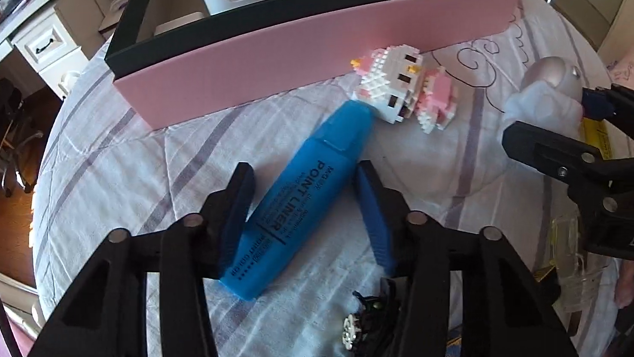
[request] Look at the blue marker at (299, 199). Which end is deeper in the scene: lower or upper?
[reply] Upper.
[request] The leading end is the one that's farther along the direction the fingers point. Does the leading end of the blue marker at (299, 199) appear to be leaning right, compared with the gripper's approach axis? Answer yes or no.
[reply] Yes.
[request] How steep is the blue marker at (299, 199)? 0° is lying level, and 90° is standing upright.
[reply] 3 deg.
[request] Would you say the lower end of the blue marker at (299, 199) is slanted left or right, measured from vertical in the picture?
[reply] Left.
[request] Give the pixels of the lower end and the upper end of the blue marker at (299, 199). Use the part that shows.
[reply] (232, 292) and (361, 101)
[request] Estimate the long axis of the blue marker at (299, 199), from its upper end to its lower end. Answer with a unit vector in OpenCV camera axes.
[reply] x=-0.52, y=0.82, z=-0.25
